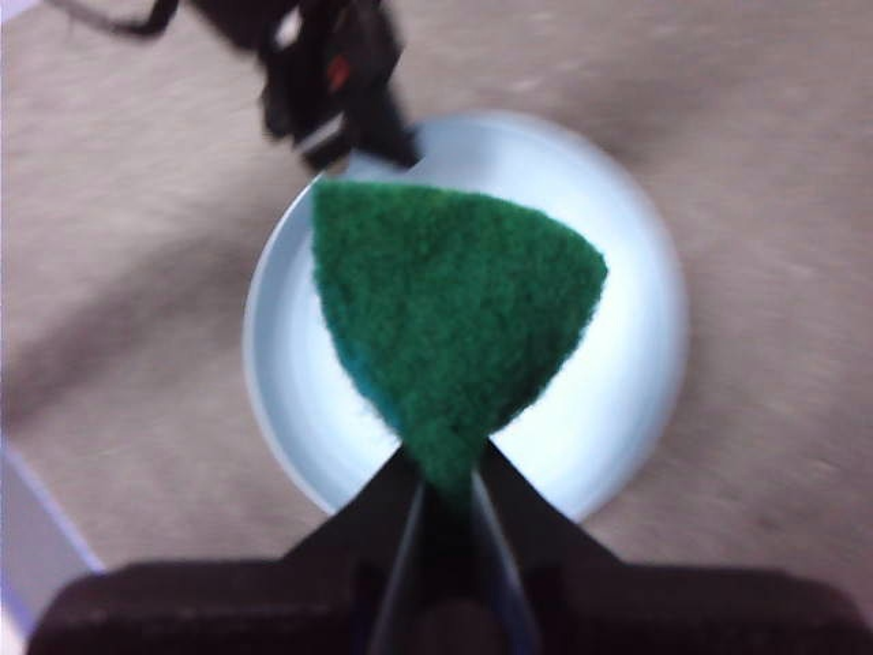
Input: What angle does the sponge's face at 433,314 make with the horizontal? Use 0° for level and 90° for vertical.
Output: 21 degrees.
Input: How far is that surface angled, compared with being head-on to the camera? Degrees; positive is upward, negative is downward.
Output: 9
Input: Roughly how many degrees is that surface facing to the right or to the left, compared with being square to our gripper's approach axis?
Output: To the right by 3 degrees.
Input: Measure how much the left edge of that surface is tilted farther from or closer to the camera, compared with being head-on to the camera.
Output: Closer to the camera by 2 degrees.
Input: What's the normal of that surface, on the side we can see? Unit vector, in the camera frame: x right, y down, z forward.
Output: (0.03, -0.13, -0.99)
